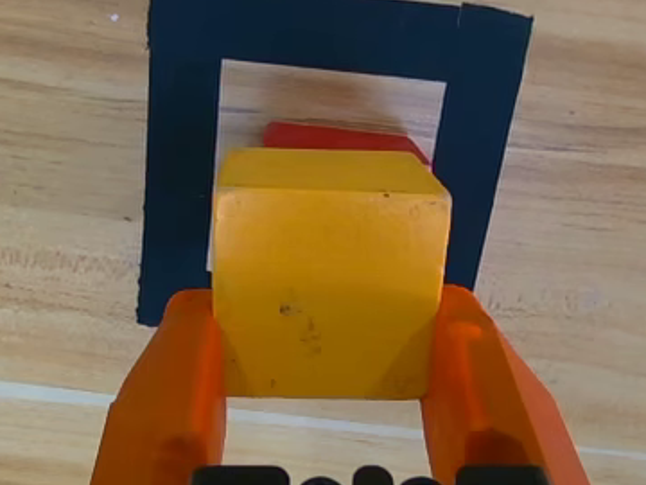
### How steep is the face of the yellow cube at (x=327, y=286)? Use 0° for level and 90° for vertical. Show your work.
Normal (right, down, forward): x=0.03, y=0.31, z=-0.95
Up: x=0.01, y=0.31, z=-0.95
Result: 1°

